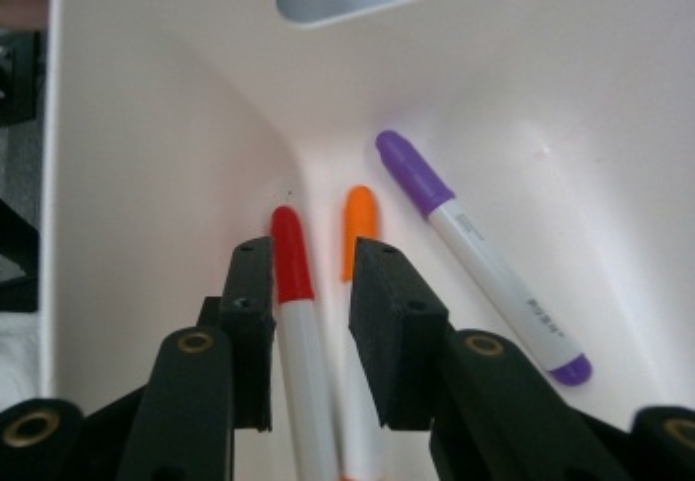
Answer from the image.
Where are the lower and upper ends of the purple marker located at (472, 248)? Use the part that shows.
(579, 385) and (381, 133)
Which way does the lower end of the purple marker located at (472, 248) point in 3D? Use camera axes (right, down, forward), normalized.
[0.55, 0.81, -0.22]
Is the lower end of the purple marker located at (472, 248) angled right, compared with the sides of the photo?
yes
